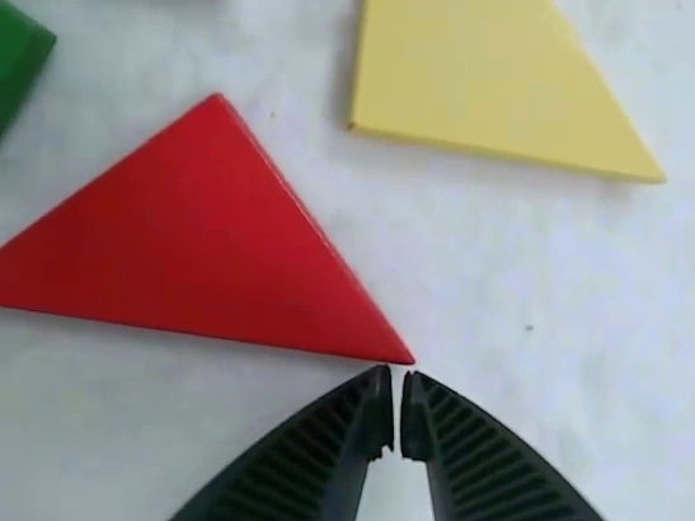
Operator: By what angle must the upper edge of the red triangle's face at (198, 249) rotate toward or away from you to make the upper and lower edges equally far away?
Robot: Turn it 6 deg away from me
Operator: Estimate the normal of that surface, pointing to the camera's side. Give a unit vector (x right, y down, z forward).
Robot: (0.07, 0.13, -0.99)
